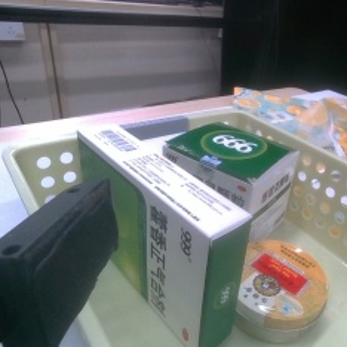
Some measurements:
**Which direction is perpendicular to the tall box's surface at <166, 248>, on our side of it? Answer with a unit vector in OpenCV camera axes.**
[-0.80, 0.27, -0.54]

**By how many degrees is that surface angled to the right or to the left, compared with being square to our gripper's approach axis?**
To the left by 43 deg

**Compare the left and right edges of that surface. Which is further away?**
The left edge

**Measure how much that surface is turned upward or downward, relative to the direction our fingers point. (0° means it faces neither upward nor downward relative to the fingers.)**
Downward by 4 deg

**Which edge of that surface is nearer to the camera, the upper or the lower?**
The upper edge

